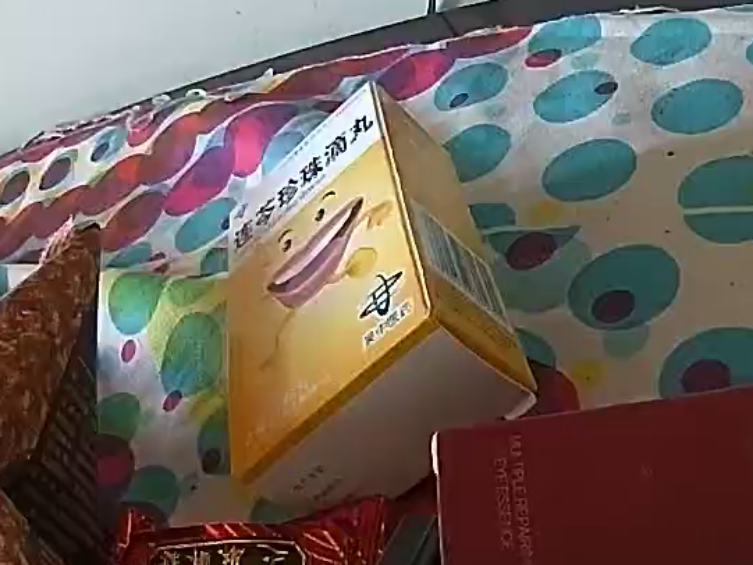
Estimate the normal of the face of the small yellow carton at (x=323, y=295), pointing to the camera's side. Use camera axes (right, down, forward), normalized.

[-0.68, -0.51, -0.53]

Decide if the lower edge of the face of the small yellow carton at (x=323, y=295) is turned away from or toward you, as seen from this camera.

Toward.

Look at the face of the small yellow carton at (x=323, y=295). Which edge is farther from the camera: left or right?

The left edge.

